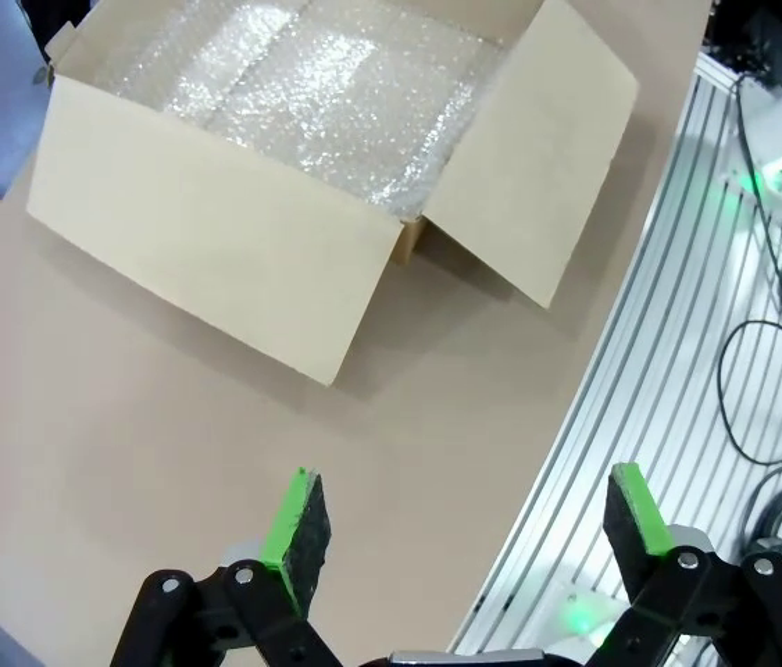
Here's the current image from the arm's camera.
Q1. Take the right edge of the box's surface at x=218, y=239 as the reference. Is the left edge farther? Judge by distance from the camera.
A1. yep

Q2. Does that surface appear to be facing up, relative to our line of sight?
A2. nope

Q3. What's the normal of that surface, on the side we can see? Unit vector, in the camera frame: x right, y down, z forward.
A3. [-0.21, 0.31, -0.93]

